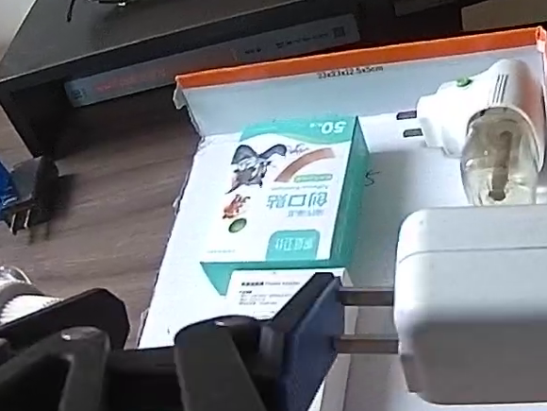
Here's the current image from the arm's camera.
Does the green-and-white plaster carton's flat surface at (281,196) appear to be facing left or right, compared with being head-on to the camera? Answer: left
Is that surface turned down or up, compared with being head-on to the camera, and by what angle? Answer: 44 degrees up
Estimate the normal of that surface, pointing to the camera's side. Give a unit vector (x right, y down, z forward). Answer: [-0.32, -0.65, -0.69]
